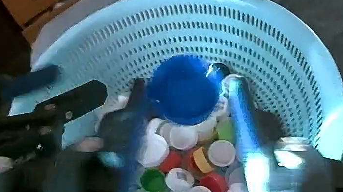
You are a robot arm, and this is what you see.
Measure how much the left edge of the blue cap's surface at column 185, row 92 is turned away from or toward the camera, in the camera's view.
0°

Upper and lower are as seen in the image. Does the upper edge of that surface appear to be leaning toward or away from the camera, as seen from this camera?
away from the camera

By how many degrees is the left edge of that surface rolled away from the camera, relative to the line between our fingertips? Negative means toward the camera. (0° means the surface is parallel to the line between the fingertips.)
0

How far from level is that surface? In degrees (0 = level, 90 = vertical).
27°

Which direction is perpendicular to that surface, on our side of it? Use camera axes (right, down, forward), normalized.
(-0.04, -0.14, -0.99)

